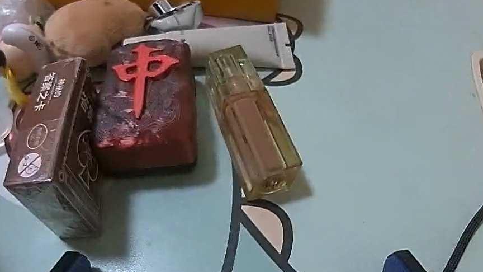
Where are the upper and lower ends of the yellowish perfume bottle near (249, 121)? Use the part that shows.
(218, 50) and (278, 192)
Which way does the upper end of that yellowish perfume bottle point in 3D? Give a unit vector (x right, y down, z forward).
[-0.30, -0.78, 0.55]
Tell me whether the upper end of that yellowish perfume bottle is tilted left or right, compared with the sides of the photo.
Left
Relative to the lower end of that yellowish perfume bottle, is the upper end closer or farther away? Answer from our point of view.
Farther away
